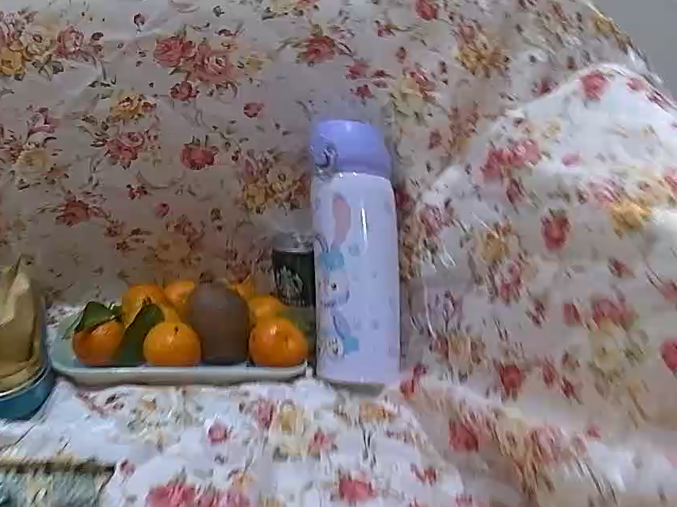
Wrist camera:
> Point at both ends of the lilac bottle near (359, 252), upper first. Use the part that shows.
(354, 119) and (352, 387)
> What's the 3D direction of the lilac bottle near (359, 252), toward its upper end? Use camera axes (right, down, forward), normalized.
x=0.05, y=-0.99, z=0.10
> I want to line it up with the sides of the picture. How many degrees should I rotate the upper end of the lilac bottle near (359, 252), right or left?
0°
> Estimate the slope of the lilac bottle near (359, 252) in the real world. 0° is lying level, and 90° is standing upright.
68°
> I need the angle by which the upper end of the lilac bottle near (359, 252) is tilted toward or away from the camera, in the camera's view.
away by 6°
